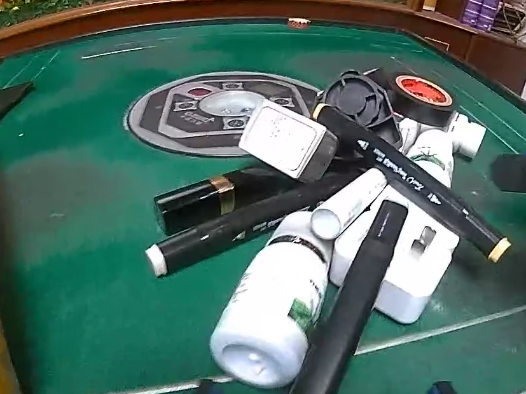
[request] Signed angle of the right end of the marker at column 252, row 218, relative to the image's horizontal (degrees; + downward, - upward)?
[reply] -24
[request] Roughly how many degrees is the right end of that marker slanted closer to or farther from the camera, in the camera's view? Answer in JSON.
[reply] {"direction": "farther", "degrees": 28}
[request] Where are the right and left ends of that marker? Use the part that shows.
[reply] column 356, row 176 and column 150, row 266
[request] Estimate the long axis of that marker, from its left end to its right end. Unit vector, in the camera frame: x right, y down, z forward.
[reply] [0.82, -0.33, 0.47]
